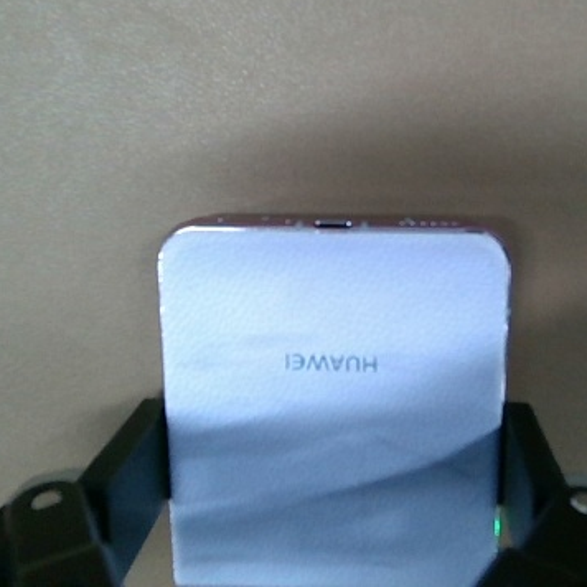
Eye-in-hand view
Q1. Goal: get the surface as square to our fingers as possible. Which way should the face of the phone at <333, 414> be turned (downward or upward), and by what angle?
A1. 0°.

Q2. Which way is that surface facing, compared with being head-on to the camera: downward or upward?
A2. Downward.

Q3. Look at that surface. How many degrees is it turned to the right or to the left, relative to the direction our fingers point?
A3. 0°.

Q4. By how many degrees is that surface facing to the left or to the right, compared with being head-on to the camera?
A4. 4° to the left.

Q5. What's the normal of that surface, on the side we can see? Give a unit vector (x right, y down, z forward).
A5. x=-0.13, y=0.27, z=-0.95

